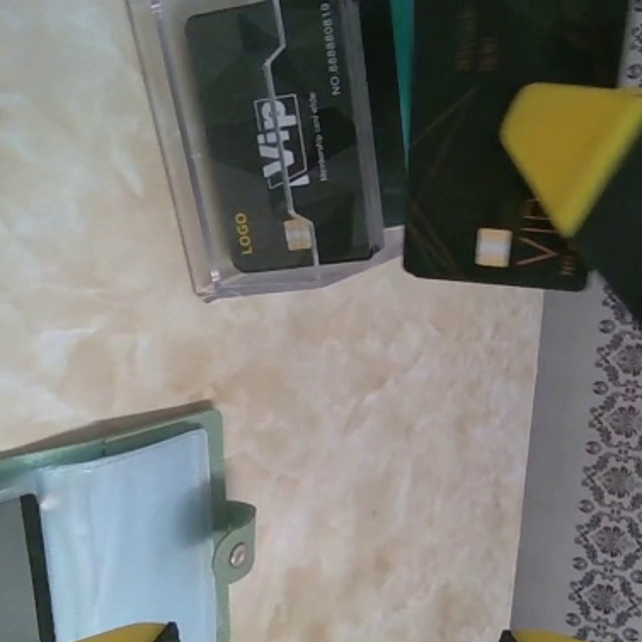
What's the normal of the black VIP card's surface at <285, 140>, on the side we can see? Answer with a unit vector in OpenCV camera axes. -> (-0.23, 0.30, -0.93)
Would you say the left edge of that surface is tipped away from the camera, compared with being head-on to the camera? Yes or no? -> yes
